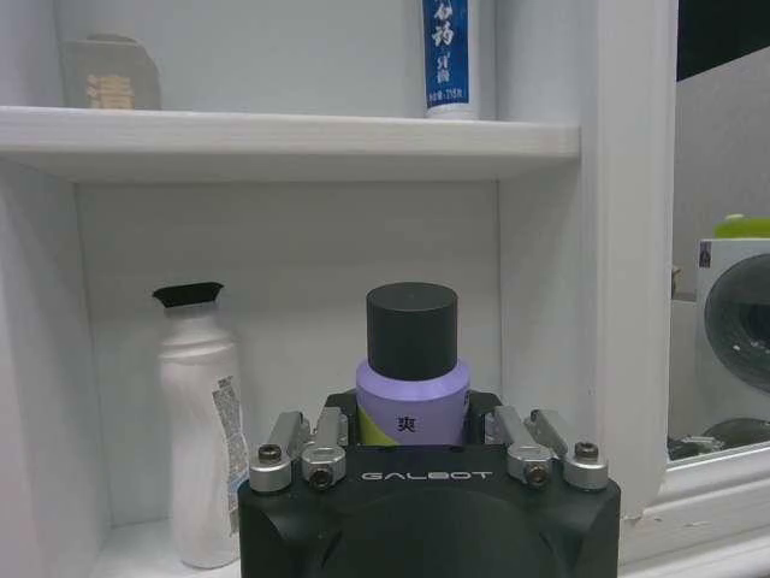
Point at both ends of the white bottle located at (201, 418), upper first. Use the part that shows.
(192, 283) and (211, 568)
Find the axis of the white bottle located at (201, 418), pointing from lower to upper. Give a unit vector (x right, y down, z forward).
x=-0.05, y=-1.00, z=-0.02
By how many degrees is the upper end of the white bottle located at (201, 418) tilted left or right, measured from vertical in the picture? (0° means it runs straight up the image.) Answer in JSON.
{"direction": "left", "degrees": 4}
